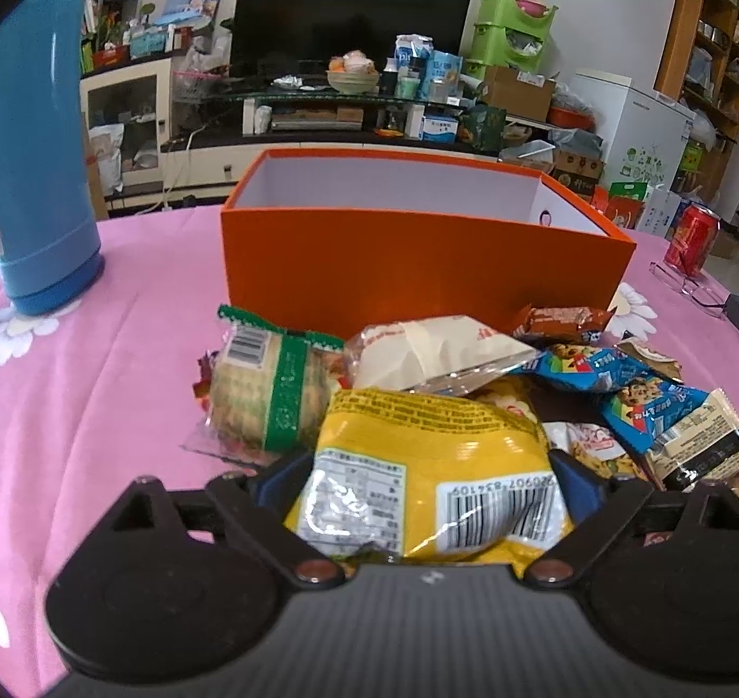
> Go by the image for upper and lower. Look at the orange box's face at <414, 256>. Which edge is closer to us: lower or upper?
upper
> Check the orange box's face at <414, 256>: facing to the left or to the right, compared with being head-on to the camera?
right
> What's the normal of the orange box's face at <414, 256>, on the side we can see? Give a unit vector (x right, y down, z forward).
[0.10, 0.66, -0.75]
